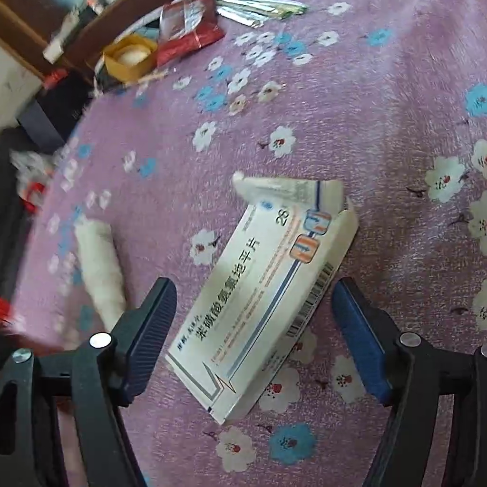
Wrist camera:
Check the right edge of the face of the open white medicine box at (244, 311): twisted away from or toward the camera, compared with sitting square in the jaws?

toward the camera

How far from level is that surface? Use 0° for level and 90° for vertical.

1°

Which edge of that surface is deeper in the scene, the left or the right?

the left edge

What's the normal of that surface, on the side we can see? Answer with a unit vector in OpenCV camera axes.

(-0.50, -0.30, -0.81)

